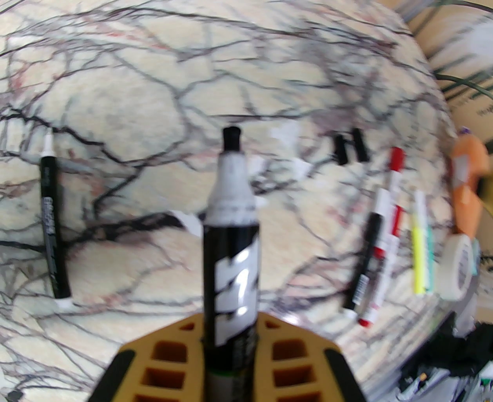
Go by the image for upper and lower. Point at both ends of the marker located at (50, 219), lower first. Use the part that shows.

(66, 308) and (50, 128)

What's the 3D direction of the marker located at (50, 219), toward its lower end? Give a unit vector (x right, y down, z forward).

(0.18, 0.98, -0.10)

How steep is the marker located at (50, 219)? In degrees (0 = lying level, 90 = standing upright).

1°

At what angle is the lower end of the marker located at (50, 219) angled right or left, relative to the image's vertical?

right by 5°

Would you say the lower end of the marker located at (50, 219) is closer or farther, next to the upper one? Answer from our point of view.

closer

